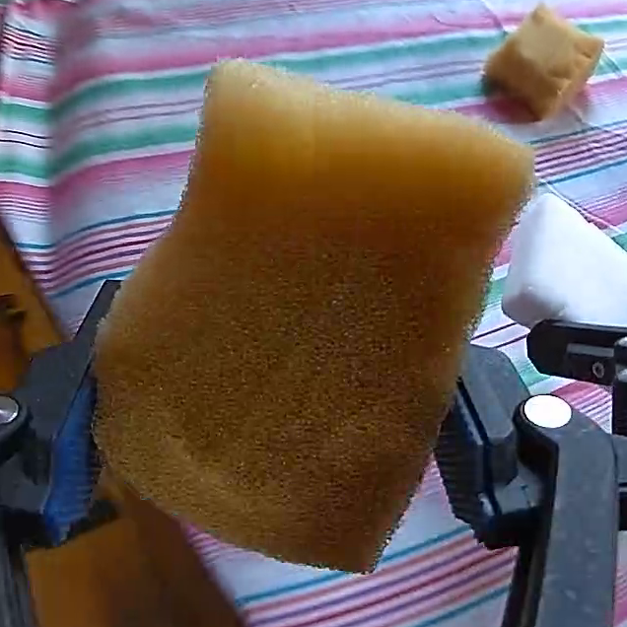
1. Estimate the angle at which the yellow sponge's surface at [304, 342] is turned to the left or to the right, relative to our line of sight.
2° to the left
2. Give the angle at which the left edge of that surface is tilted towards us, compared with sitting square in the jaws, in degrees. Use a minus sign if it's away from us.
-6
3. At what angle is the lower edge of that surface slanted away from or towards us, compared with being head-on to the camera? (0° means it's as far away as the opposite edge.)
6° away from us
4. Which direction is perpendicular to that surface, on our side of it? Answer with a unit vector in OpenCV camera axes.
x=-0.01, y=0.06, z=-1.00
